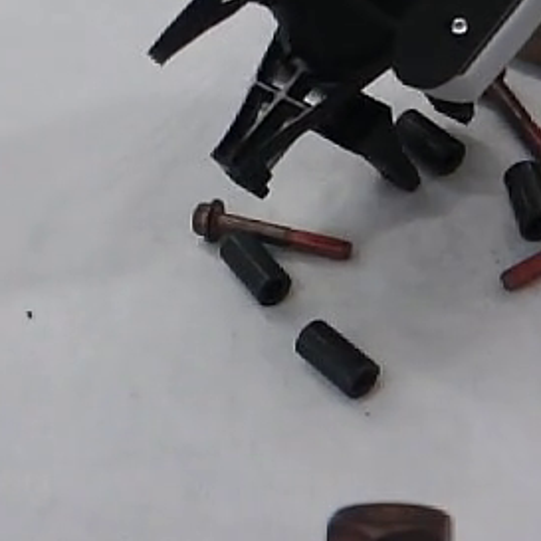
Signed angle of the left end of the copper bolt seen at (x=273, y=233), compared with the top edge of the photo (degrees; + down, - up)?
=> -13
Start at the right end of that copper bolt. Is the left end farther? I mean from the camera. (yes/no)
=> Yes.
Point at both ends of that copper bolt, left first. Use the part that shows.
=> (x=192, y=214) and (x=352, y=252)
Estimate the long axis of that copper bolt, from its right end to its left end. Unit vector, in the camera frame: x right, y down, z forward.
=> x=-0.92, y=-0.22, z=0.34
